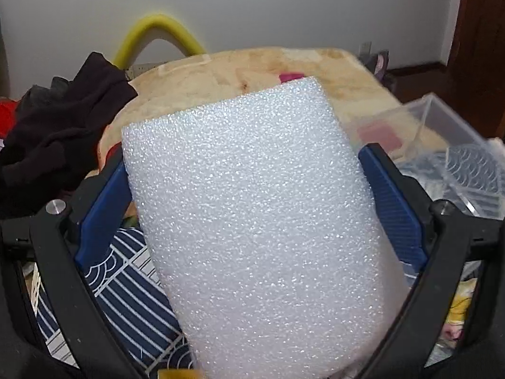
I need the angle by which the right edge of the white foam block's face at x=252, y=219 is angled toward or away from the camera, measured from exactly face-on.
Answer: 3 degrees away.
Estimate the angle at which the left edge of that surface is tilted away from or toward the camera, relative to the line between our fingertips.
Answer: 2 degrees toward.
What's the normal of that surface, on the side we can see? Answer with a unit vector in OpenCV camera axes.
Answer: x=0.05, y=-0.12, z=-0.99
